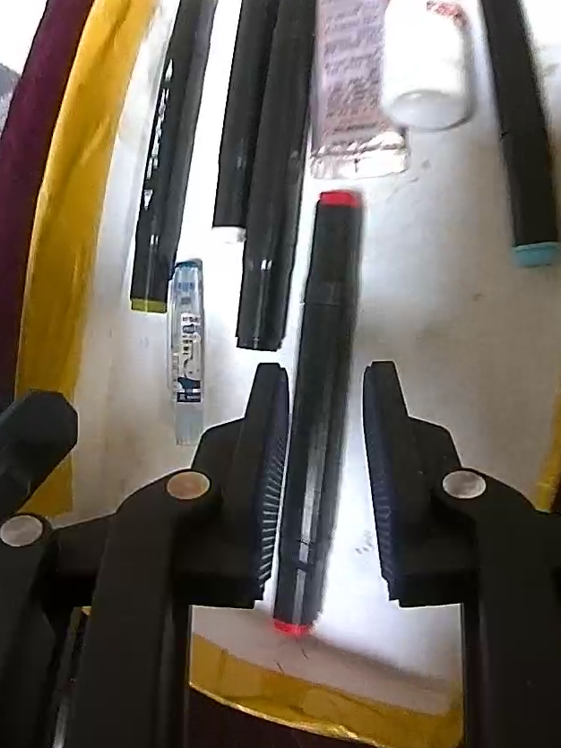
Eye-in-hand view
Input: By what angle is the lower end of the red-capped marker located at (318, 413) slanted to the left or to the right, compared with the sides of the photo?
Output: left by 6°
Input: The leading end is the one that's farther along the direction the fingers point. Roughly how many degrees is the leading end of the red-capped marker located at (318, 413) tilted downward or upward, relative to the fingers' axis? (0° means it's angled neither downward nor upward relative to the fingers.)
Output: up by 63°
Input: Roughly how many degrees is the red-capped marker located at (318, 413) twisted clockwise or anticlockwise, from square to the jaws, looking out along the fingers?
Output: clockwise by 6°
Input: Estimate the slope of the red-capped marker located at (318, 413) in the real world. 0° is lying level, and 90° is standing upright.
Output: 2°
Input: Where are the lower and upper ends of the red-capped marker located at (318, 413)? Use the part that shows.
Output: (295, 633) and (341, 190)
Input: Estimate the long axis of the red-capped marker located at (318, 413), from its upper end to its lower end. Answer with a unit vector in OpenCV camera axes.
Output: (-0.11, 0.99, 0.05)
